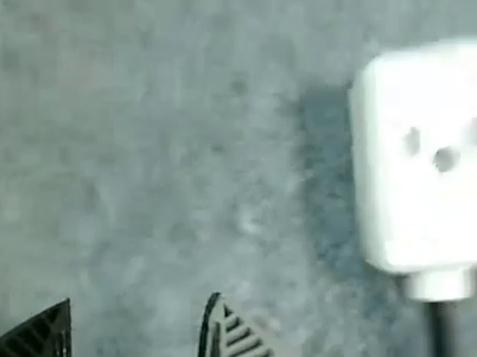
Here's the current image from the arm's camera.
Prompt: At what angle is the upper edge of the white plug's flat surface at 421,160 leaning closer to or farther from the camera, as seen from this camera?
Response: Farther by 6 degrees.

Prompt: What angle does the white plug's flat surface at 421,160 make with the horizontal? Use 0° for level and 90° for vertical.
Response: 2 degrees.

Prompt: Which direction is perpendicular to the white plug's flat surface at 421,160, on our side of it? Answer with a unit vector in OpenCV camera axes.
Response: (-0.02, -0.08, -1.00)

